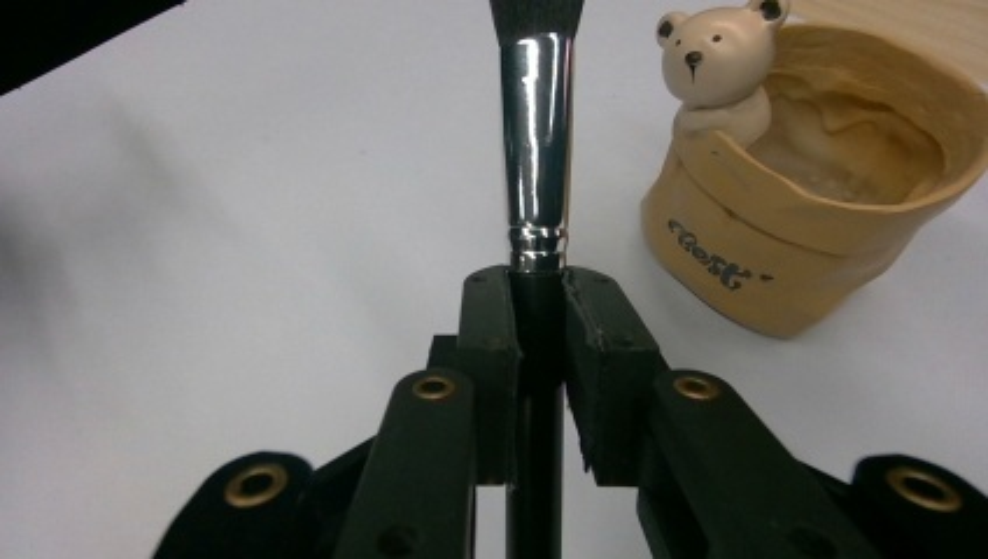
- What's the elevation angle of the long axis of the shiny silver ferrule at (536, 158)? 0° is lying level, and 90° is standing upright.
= 39 degrees
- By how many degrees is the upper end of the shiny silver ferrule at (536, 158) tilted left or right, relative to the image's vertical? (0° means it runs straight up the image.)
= 2 degrees left
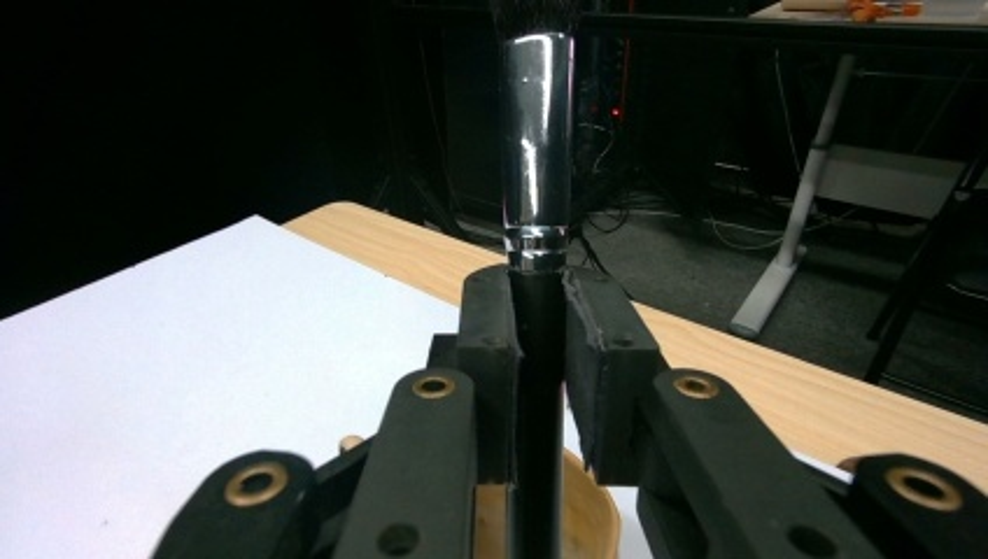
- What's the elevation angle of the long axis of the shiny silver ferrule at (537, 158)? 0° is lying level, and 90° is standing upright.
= 70 degrees
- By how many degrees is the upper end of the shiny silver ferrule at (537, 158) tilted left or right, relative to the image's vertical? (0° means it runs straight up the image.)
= 1 degree right
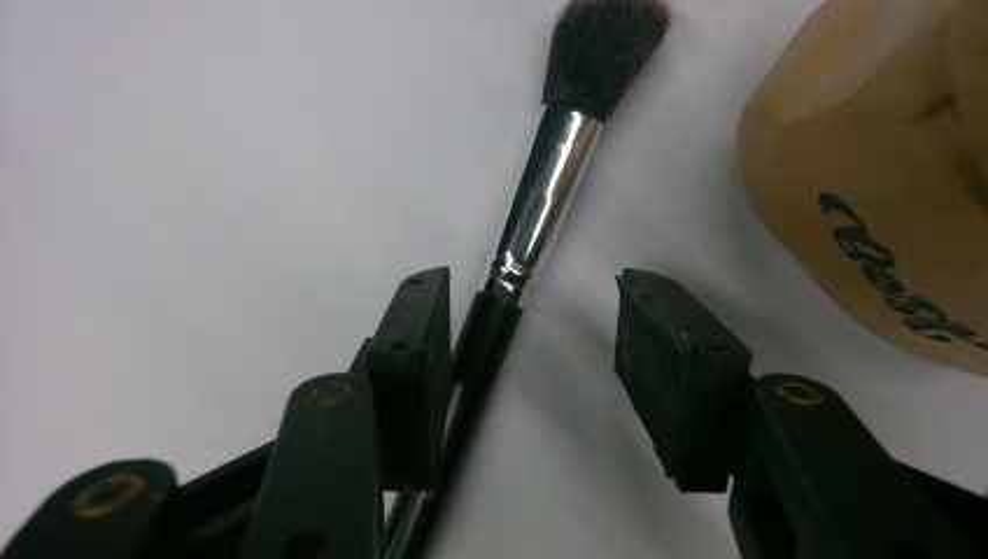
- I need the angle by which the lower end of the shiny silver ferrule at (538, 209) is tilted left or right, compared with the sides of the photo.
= 21 degrees left
